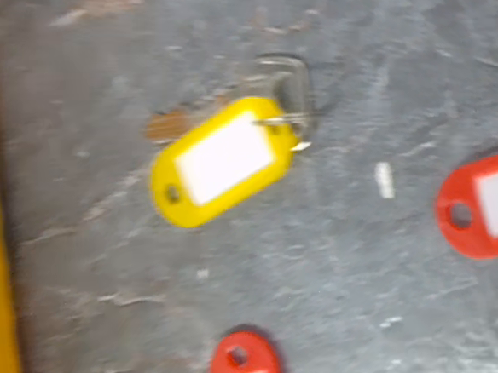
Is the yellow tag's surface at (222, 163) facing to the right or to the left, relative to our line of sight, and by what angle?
To the left by 39 deg.
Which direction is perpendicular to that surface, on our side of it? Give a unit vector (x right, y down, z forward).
x=-0.59, y=0.19, z=-0.79
